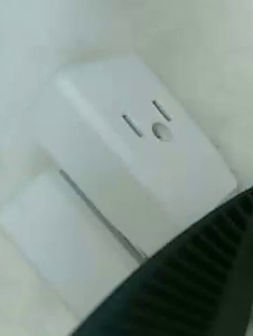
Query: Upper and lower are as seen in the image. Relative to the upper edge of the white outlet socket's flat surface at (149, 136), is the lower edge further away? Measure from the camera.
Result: no
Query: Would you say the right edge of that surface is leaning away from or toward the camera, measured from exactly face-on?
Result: away
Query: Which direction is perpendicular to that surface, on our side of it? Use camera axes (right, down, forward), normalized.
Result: x=0.48, y=-0.51, z=-0.71
